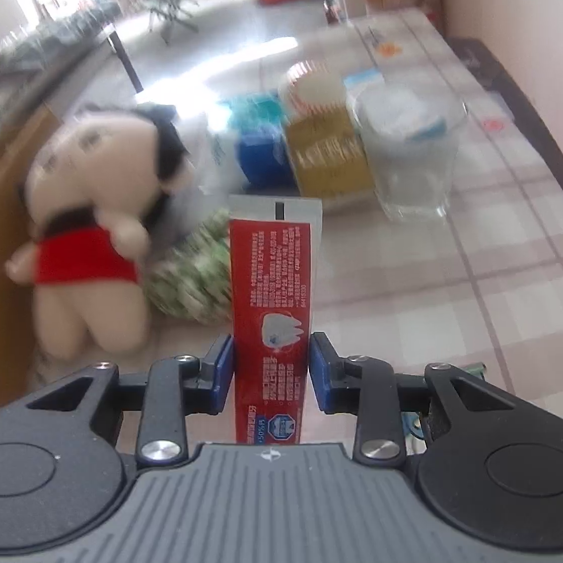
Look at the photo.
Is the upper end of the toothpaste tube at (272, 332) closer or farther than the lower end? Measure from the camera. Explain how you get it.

Ends: upper (276, 220); lower (268, 445)
Axis, lower to upper (right, down, forward): (0.04, -0.98, -0.17)
Result: closer

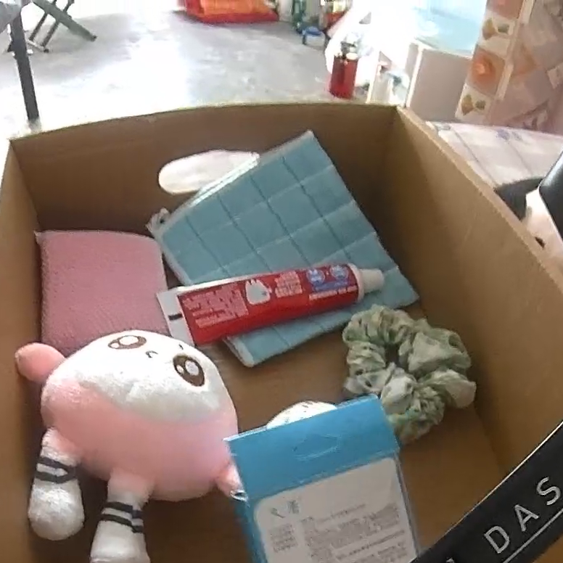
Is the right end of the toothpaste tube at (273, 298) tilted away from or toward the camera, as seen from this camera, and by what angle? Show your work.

Ends: right (383, 275); left (164, 325)
Axis, left to right (right, down, forward): (0.92, -0.21, 0.33)
Result: away by 19°

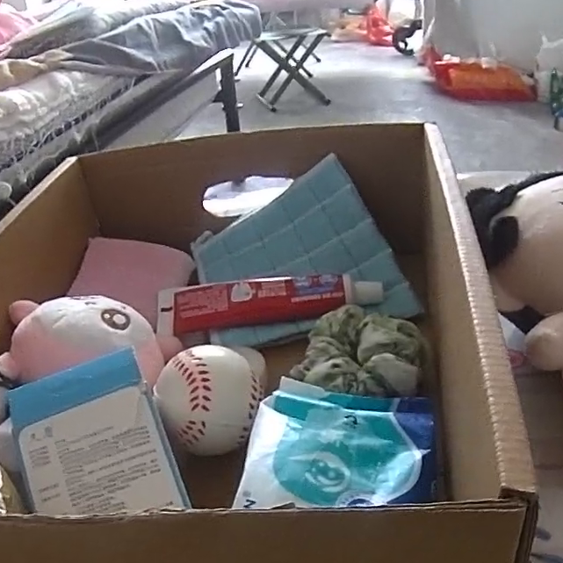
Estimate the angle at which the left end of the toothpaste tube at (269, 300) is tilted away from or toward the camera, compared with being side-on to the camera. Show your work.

Ends: left (156, 318); right (383, 286)
Axis, right to left (right, down, forward): (-0.99, 0.13, 0.04)
Result: away by 4°

